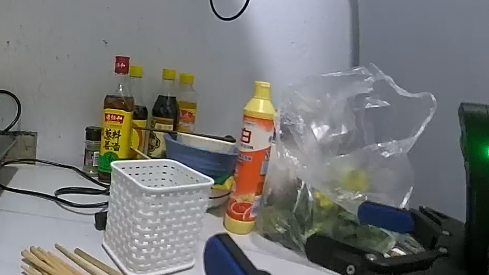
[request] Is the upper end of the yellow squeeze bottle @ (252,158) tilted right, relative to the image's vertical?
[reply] Yes
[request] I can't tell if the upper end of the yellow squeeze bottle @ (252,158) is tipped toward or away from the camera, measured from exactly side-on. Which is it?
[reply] Toward
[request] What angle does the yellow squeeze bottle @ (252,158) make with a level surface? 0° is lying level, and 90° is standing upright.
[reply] 88 degrees
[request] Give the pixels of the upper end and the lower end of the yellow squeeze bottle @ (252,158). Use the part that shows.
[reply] (263,81) and (233,233)
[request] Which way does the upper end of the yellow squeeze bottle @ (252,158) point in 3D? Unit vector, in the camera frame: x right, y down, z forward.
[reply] (0.17, -0.98, -0.12)
